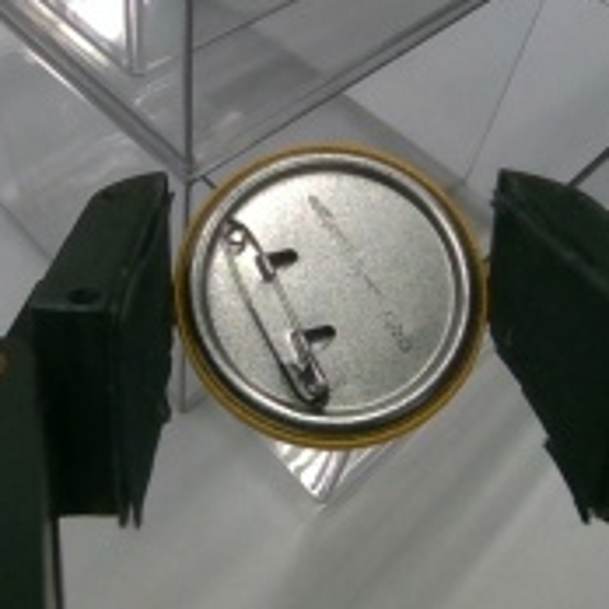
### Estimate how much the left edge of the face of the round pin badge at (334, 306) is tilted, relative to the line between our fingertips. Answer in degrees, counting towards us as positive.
1

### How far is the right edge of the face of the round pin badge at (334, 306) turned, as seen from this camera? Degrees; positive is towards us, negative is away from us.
-7

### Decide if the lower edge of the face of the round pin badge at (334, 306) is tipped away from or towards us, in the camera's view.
Towards us

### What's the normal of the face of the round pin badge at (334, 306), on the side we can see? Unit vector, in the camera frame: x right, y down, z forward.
x=0.09, y=-0.23, z=-0.97

